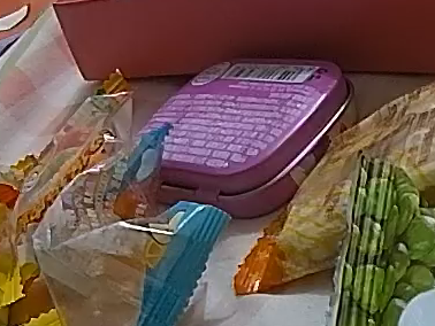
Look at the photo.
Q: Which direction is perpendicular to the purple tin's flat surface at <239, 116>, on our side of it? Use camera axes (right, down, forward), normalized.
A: (-0.41, -0.74, -0.54)
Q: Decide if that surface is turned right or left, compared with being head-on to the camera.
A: left
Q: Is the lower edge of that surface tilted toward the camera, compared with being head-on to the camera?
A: yes
